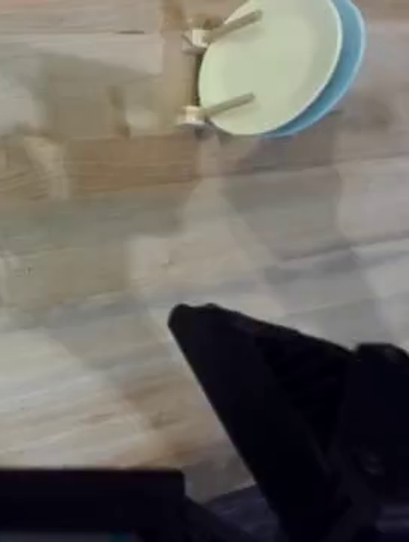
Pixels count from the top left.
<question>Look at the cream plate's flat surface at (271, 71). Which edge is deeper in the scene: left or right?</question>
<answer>left</answer>
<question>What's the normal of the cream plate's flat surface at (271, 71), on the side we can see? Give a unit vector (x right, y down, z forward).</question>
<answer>x=-0.58, y=-0.06, z=-0.81</answer>
